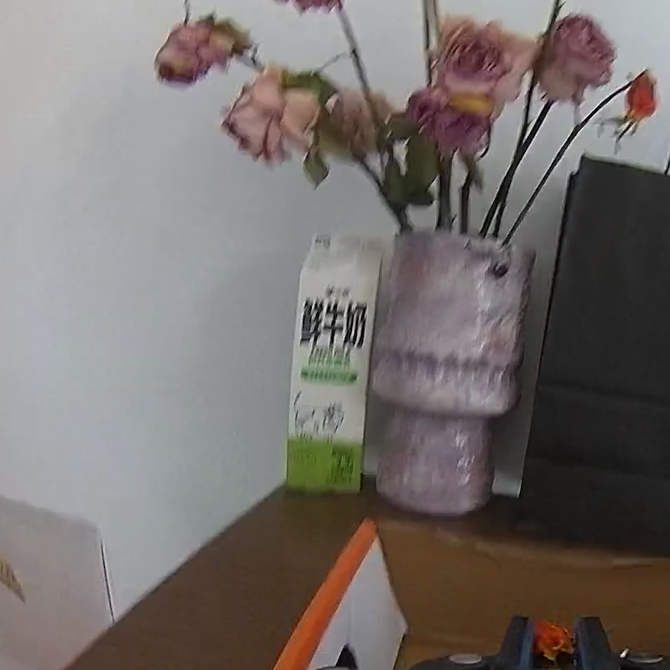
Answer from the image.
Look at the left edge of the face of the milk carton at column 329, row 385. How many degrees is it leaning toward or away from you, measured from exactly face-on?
away by 7°
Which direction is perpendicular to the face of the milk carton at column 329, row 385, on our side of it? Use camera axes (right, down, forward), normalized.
[-0.11, 0.06, -0.99]
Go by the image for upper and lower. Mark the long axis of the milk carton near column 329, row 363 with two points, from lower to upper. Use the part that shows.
column 319, row 491 and column 347, row 236
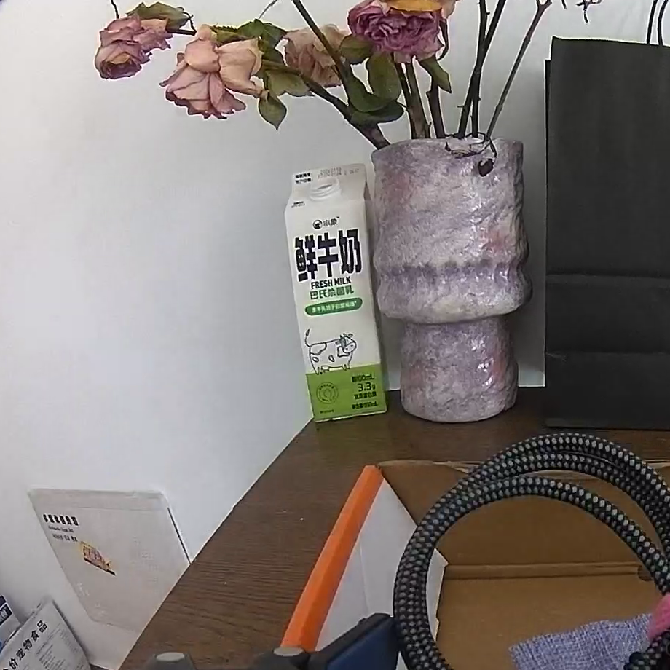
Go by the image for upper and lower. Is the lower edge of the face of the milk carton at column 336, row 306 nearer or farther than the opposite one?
farther
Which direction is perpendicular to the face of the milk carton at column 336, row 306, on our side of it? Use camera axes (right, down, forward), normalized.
[-0.16, 0.23, -0.96]
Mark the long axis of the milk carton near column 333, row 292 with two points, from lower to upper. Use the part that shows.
column 350, row 417 and column 323, row 168
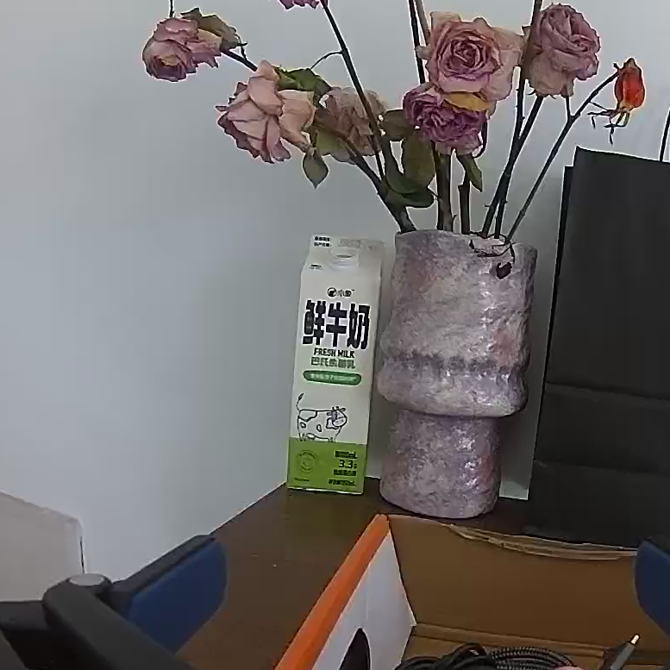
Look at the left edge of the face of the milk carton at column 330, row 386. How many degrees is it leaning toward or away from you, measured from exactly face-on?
away by 6°
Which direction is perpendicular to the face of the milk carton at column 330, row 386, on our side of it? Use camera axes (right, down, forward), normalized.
[-0.09, 0.05, -0.99]
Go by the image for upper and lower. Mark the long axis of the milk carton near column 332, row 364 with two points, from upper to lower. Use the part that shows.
column 341, row 237 and column 325, row 491
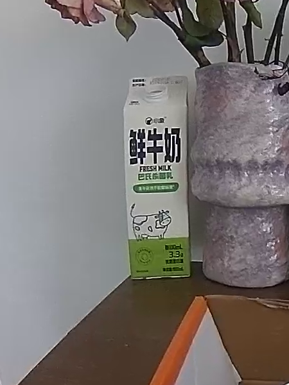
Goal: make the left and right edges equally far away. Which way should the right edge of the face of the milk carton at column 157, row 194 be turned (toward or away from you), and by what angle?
turn it away from me by 6°
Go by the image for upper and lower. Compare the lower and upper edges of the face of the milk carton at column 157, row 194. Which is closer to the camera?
upper
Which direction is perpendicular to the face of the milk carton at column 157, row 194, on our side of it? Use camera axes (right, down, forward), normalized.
[-0.12, 0.14, -0.98]
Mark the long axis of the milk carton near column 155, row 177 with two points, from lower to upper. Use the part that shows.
column 160, row 278 and column 155, row 77
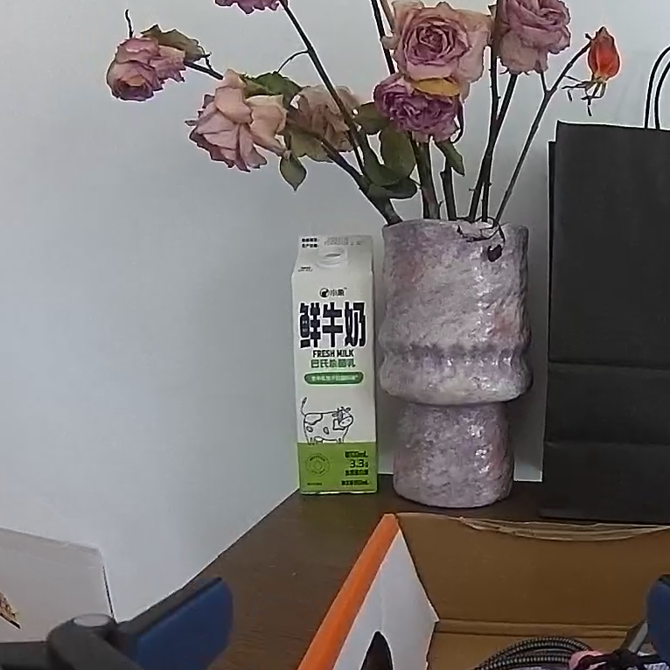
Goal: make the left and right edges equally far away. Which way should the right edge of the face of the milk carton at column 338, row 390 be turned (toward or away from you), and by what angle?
turn it away from me by 6°
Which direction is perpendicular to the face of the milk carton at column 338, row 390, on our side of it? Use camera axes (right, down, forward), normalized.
[-0.11, 0.06, -0.99]
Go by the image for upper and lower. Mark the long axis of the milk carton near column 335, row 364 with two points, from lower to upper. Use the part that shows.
column 342, row 493 and column 331, row 236
